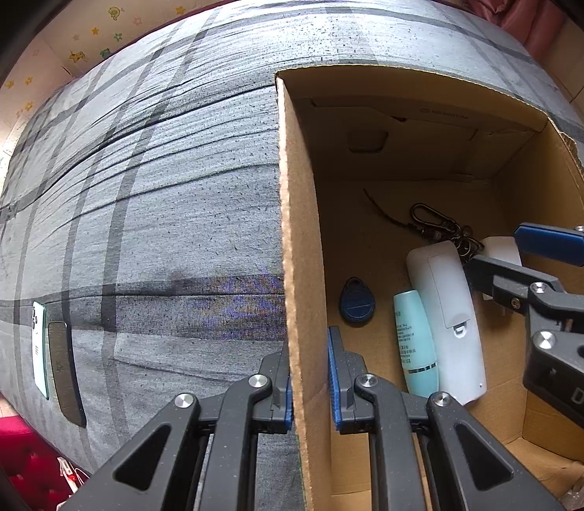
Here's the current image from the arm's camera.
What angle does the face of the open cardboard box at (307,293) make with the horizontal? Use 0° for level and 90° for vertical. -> 77 degrees.
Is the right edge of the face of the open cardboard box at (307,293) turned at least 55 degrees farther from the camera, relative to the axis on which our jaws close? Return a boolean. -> True
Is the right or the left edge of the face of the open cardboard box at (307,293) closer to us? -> The left edge.
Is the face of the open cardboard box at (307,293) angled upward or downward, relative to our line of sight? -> Upward.
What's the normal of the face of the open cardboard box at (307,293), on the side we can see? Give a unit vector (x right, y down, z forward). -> [0.93, -0.16, -0.34]
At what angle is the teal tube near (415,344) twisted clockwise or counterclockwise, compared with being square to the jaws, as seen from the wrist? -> 12 degrees counterclockwise.
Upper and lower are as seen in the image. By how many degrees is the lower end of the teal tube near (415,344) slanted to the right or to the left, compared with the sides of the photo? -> 11 degrees to the right.
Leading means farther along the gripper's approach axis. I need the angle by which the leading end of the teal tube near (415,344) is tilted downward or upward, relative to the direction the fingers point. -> 58 degrees upward.
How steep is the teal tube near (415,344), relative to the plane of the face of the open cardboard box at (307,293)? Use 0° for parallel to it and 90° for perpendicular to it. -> 7 degrees.
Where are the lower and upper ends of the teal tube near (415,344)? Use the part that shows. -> (424,398) and (404,291)
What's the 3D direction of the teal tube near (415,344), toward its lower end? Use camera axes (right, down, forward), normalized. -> [0.15, 0.92, -0.36]
